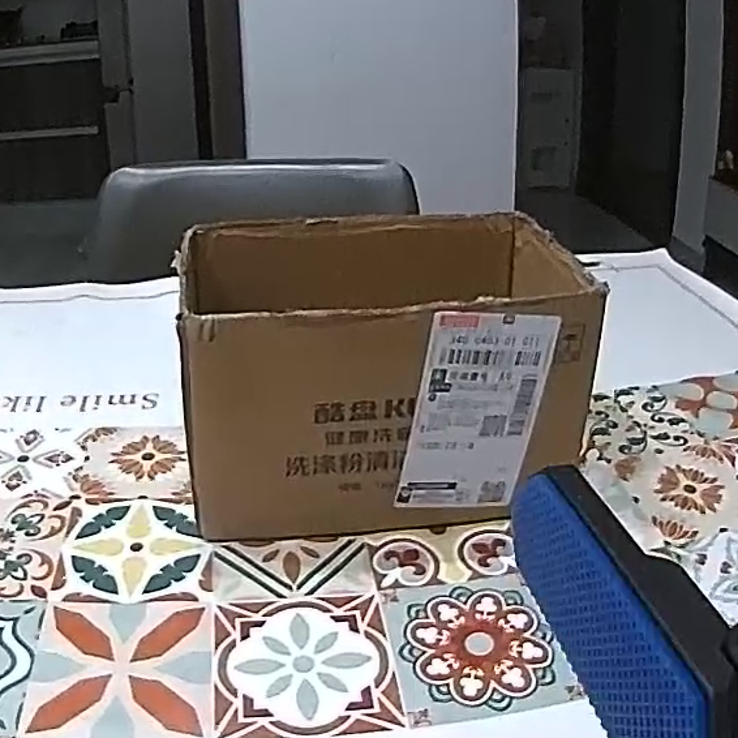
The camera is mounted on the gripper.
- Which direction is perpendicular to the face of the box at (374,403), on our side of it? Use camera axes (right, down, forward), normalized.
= (0.17, 0.48, -0.86)
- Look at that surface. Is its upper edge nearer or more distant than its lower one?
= nearer
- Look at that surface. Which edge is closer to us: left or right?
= left
